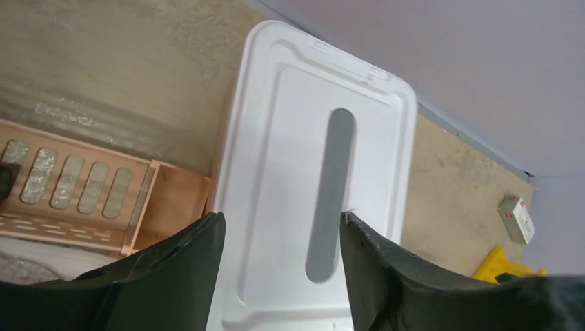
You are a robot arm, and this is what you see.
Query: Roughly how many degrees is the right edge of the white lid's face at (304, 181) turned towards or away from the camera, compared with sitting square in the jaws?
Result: 28 degrees away from the camera
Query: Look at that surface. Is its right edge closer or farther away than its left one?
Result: farther away
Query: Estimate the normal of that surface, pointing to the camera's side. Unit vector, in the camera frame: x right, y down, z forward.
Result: x=0.47, y=-0.01, z=-0.88
